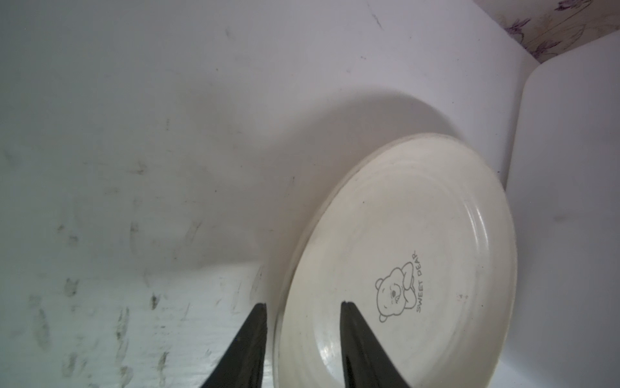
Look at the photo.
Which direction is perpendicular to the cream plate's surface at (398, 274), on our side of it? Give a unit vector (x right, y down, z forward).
[0.39, 0.10, -0.92]
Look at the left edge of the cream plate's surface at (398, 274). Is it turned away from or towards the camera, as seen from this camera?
towards
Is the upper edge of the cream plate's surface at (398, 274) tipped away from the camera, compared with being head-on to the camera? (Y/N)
N
